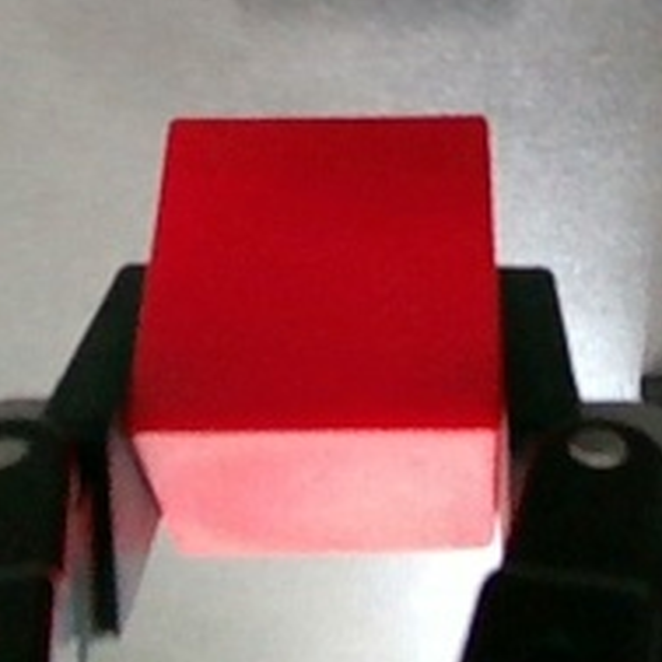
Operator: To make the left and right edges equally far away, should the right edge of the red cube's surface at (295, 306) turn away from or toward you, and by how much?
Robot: Turn it away from me by 3°.
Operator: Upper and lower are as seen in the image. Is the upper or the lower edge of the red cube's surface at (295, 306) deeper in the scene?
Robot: Upper.
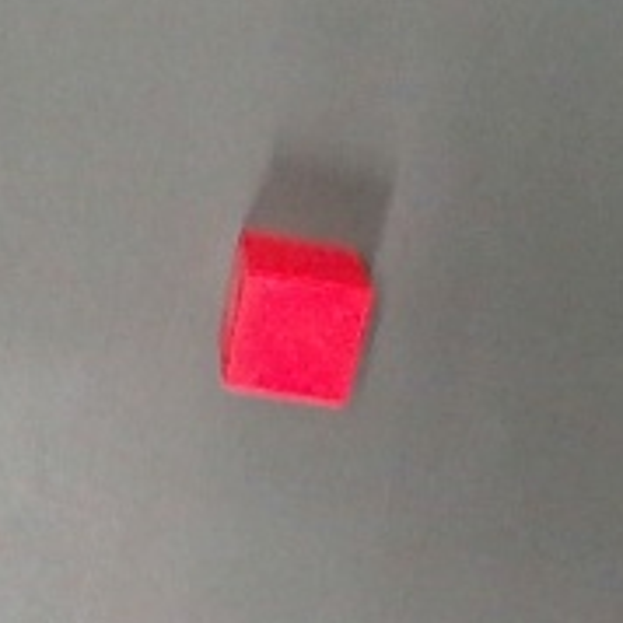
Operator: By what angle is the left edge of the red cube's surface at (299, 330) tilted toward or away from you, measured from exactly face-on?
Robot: Toward by 6°.
